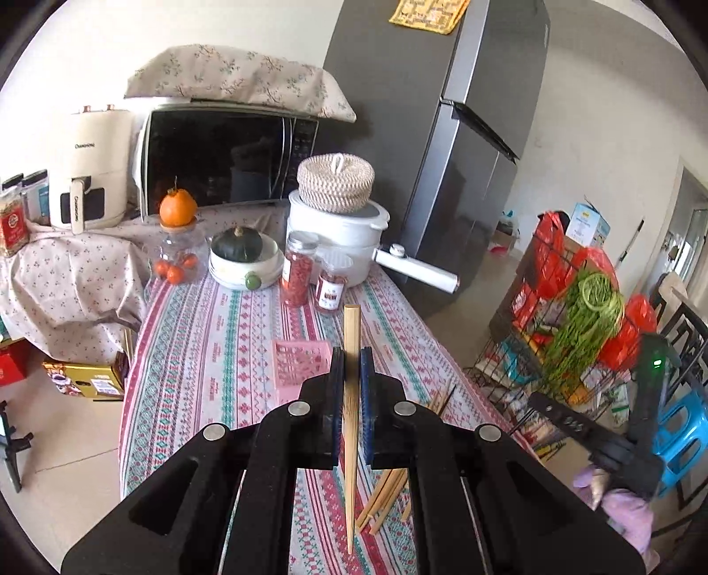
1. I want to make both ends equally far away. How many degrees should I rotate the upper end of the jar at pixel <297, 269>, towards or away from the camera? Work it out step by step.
Ends: upper <303, 231>; lower <292, 307>
Axis, lower to upper (right, down, forward): x=0.21, y=-0.86, z=-0.46
Result: Turn it away from the camera by 26°
